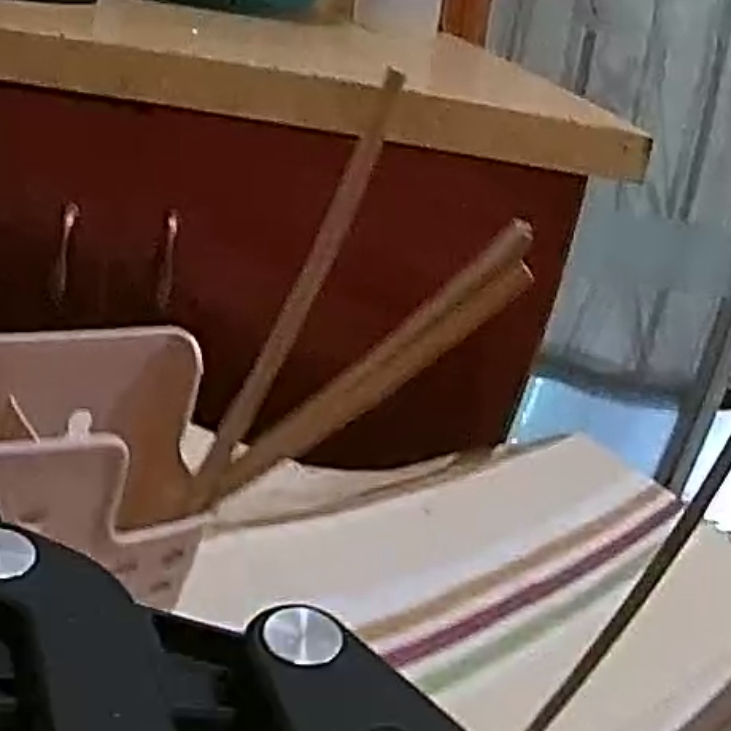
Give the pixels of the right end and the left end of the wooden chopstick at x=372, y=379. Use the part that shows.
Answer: x=542, y=243 and x=190, y=502
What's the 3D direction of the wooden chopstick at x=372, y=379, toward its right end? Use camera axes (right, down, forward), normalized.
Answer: [0.79, -0.55, -0.27]
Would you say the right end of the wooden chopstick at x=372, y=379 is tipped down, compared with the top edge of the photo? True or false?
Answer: False
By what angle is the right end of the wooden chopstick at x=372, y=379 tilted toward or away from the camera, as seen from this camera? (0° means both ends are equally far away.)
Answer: Toward by 17°
